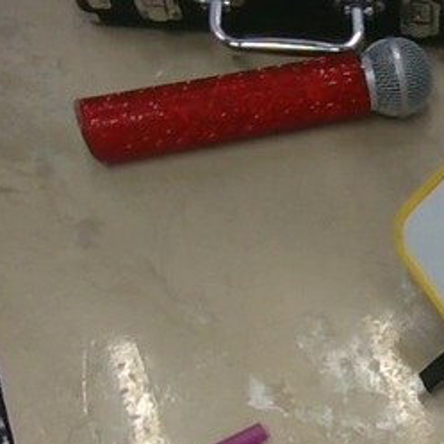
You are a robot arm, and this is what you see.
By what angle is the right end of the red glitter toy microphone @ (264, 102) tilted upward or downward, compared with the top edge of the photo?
11 degrees up.

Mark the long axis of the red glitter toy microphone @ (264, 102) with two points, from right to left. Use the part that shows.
(431, 71) and (83, 138)

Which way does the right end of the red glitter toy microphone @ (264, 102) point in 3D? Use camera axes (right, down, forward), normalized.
[0.96, -0.26, -0.11]

